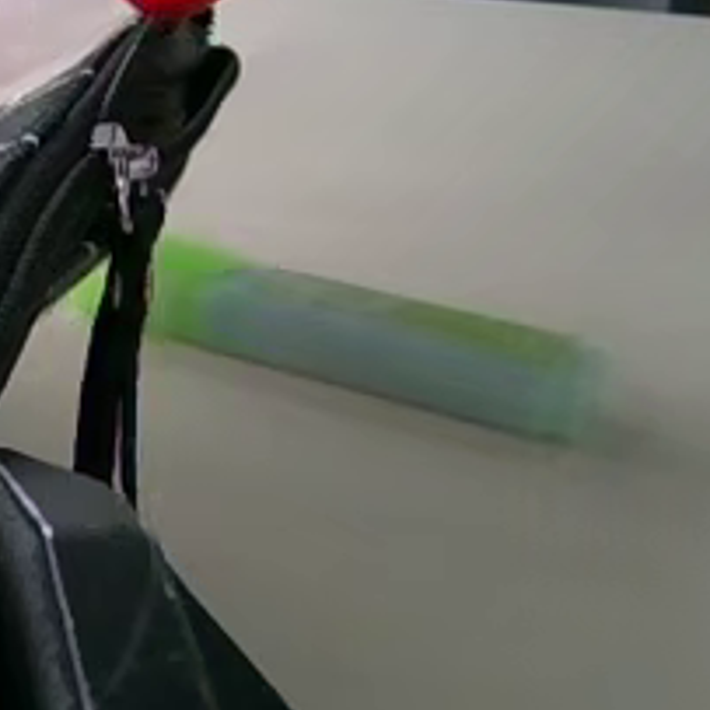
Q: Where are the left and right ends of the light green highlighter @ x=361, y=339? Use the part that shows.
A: x=148, y=281 and x=593, y=402
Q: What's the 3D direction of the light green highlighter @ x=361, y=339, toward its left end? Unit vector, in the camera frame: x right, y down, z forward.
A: (-0.94, -0.28, 0.21)
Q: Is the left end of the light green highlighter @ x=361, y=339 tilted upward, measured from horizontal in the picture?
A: Yes.
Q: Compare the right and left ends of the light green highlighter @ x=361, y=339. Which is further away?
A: The left end.
